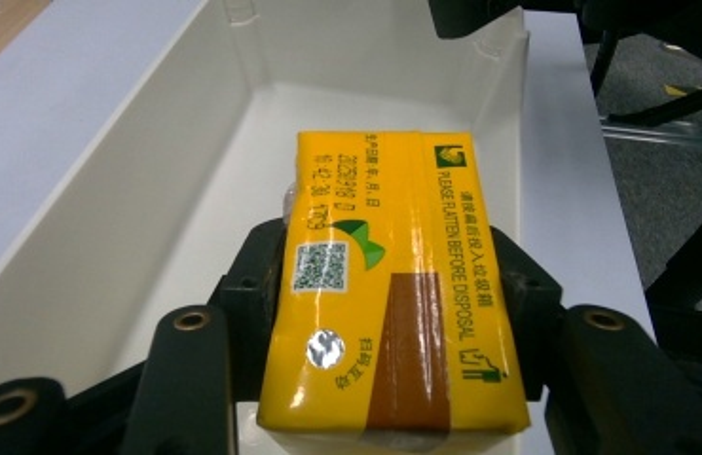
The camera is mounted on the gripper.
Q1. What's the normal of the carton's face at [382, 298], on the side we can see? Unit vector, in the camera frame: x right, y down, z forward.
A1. [0.00, -0.55, -0.83]

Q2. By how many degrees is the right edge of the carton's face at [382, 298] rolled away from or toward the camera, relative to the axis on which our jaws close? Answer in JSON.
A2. {"direction": "toward", "degrees": 2}

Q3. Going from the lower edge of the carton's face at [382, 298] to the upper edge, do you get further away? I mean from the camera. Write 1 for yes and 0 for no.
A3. 1

